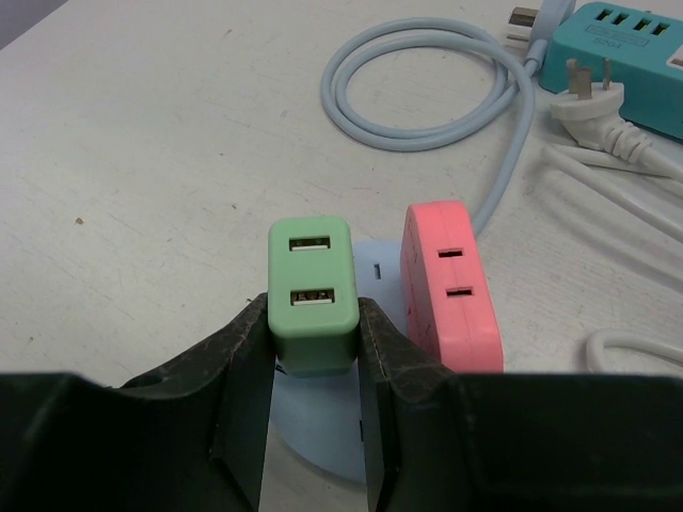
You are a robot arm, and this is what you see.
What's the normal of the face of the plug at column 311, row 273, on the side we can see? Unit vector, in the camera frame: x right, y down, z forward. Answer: [0.01, -0.50, -0.87]
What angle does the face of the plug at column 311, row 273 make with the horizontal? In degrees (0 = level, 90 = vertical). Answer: 9°.
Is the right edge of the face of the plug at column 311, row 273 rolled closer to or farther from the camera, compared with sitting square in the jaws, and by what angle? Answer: 0°.
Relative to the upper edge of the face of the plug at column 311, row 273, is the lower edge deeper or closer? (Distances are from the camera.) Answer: Closer.
